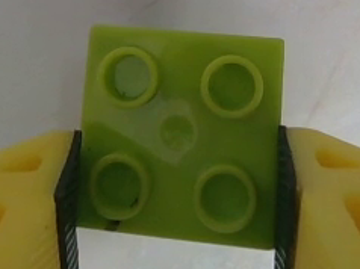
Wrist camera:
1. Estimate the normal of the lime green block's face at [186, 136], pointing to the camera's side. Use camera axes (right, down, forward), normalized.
[-0.06, 0.09, -0.99]
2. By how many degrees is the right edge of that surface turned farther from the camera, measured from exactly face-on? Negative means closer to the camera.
-3
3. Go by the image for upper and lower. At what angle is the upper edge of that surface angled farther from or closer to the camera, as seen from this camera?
5 degrees closer
